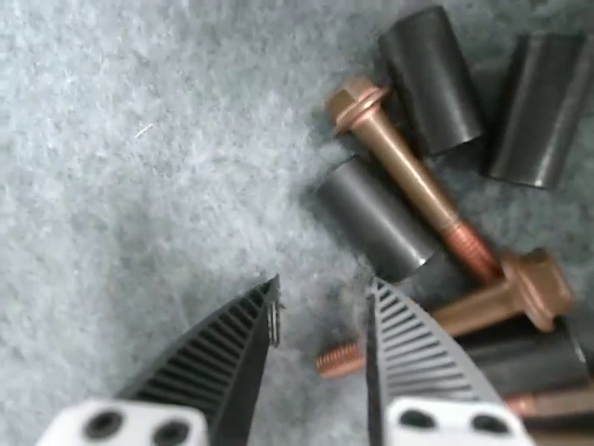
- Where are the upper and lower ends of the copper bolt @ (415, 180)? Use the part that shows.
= (341, 86) and (493, 280)
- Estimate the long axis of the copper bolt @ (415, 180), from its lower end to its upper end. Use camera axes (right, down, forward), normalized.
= x=-0.63, y=-0.78, z=-0.04
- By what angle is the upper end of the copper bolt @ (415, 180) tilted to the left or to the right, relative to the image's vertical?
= 38° left
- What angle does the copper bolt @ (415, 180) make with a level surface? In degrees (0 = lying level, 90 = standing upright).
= 4°
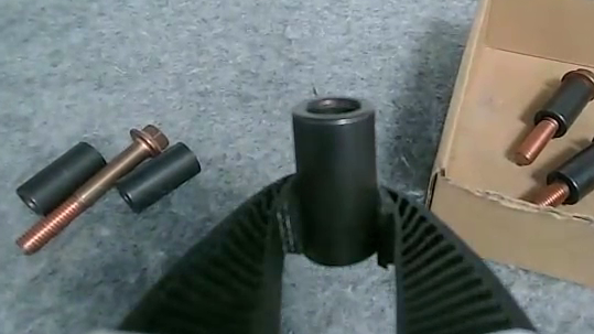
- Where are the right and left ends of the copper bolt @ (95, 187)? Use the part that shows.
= (160, 130) and (22, 251)
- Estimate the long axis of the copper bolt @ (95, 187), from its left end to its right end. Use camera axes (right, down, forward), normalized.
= x=0.61, y=-0.70, z=0.37
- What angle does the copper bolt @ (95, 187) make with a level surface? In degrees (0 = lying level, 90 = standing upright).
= 6°
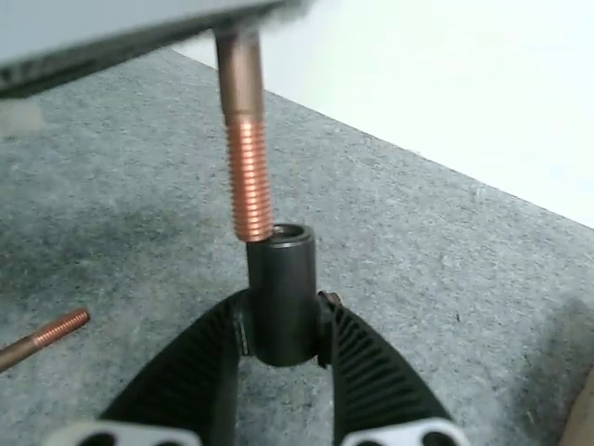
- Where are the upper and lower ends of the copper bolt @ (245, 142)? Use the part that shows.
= (236, 32) and (253, 241)
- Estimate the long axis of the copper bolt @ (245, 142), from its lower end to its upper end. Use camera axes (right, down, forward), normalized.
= x=-0.05, y=-0.96, z=-0.27
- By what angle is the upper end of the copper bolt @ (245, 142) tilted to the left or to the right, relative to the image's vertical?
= 5° left
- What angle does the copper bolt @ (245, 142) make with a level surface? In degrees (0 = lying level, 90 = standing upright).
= 66°
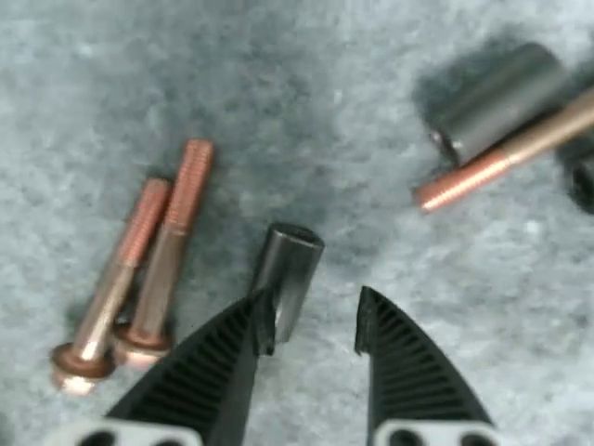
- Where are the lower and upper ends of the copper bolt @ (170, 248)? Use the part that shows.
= (134, 366) and (203, 139)
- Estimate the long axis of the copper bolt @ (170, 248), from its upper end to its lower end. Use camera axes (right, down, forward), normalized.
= x=-0.31, y=0.95, z=0.07
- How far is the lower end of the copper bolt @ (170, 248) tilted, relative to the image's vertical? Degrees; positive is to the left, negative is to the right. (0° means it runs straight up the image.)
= 17
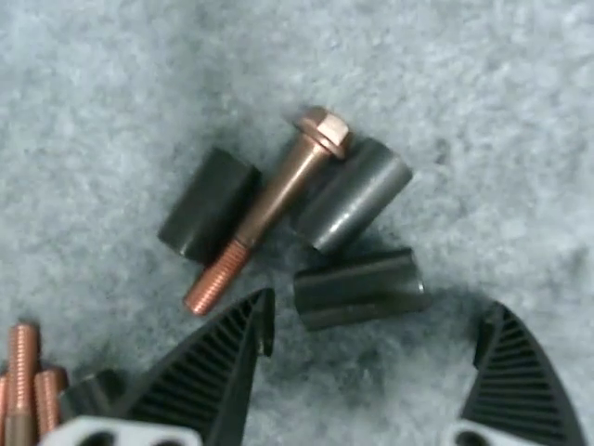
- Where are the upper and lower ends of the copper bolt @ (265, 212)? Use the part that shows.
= (337, 116) and (191, 311)
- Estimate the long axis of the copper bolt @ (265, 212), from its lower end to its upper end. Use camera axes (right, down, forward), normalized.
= x=0.60, y=-0.78, z=-0.16
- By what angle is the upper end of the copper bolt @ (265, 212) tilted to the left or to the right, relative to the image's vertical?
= 37° right
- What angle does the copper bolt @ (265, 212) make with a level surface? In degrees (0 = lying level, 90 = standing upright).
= 5°
